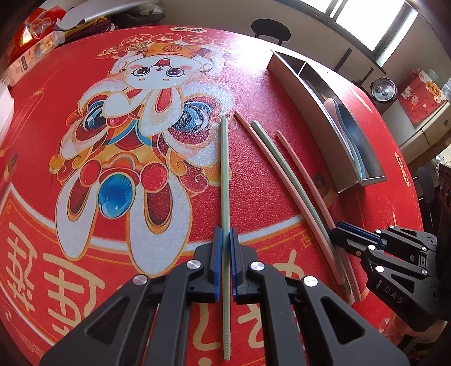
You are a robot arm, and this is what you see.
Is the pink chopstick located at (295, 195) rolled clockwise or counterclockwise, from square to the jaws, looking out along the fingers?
counterclockwise
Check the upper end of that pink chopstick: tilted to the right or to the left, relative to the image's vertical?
to the left
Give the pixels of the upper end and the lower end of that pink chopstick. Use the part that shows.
(235, 111) and (342, 285)
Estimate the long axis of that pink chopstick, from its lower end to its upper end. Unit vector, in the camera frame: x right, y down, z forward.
x=-0.48, y=-0.83, z=0.29
